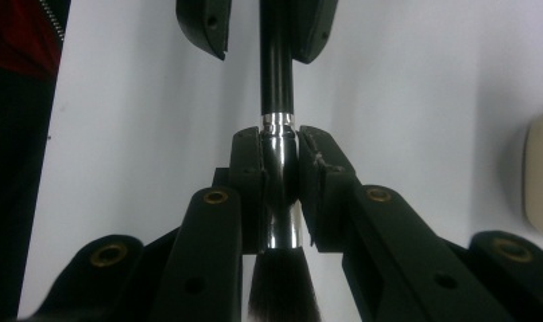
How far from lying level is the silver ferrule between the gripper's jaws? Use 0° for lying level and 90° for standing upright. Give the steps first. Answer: Ends: upper column 277, row 113; lower column 283, row 247
Axis, lower to upper (right, down, forward): [-0.05, -1.00, -0.02]
Up: [0.07, -0.11, -0.99]
Result: 7 degrees.
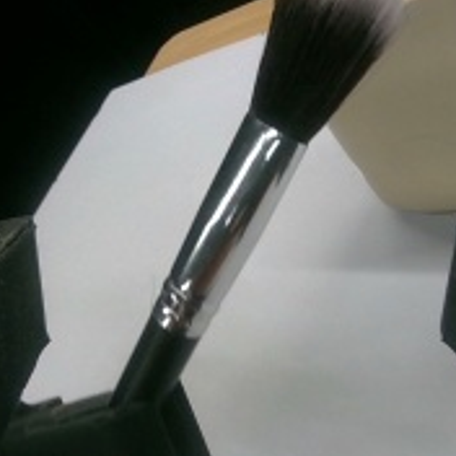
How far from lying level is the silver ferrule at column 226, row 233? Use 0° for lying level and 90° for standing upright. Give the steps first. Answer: Ends: upper column 281, row 129; lower column 172, row 334
Axis, lower to upper (right, down, forward): [0.46, -0.86, -0.21]
Up: [-0.56, -0.59, -0.58]
Result: 22 degrees.
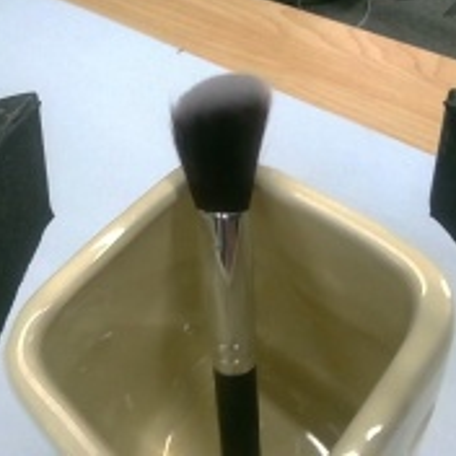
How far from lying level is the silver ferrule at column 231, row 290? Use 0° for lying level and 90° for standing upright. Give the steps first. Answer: Ends: lower column 234, row 374; upper column 227, row 212
Axis, upper to lower (right, down, forward): [0.04, 0.94, 0.34]
Up: [-0.12, -0.58, -0.81]
Result: 56 degrees.
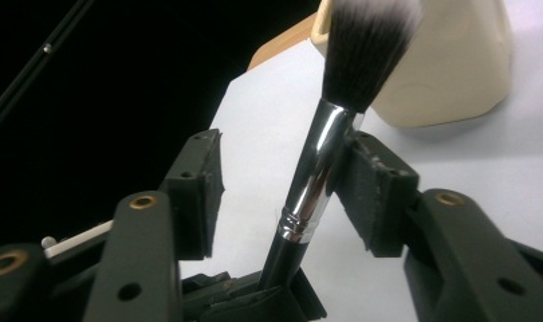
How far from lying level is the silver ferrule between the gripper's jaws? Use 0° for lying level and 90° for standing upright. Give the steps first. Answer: Ends: upper column 337, row 103; lower column 295, row 242
Axis, lower to upper (right, down, forward): [0.23, -0.93, -0.29]
Up: [-0.69, -0.47, -0.55]
Result: 26 degrees.
